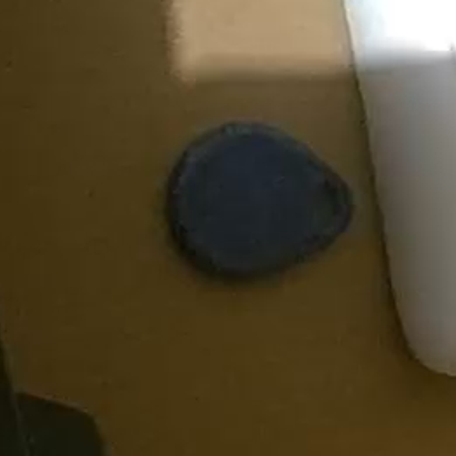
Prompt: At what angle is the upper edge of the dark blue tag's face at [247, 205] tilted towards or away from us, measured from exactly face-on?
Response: Towards by 1 degree.

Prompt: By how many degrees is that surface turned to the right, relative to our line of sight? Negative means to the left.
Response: 19

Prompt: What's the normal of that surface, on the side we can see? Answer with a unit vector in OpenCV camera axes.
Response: x=0.31, y=0.04, z=-0.95

